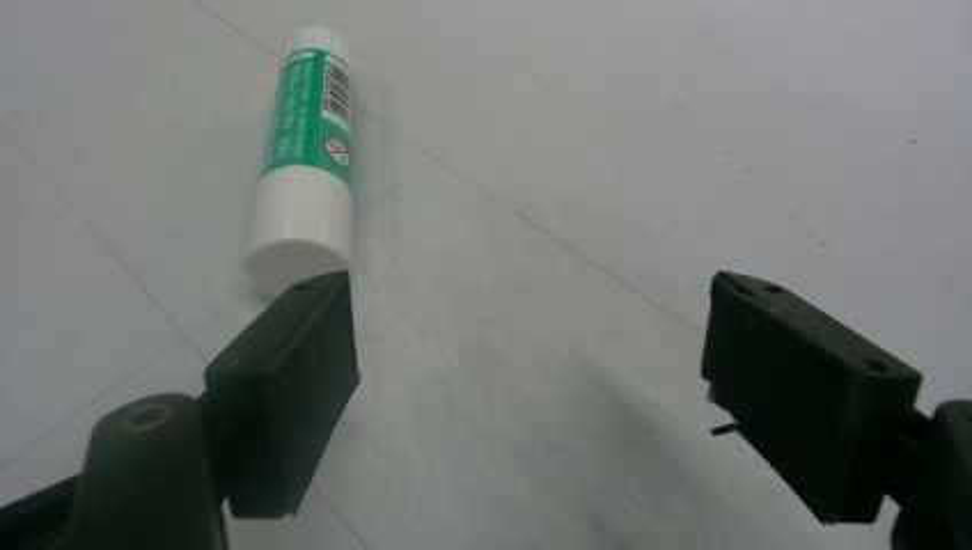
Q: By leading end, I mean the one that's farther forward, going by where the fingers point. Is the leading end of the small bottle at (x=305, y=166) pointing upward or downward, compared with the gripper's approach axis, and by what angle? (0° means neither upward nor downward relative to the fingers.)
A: Up by 39°.
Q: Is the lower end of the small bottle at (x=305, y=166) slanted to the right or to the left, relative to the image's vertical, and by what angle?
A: Left by 6°.
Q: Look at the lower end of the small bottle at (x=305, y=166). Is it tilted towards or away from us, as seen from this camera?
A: Towards.
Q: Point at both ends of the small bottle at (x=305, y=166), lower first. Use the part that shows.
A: (x=292, y=294) and (x=320, y=27)
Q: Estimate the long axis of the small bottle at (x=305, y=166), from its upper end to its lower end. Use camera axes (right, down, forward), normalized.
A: x=0.12, y=0.83, z=-0.54
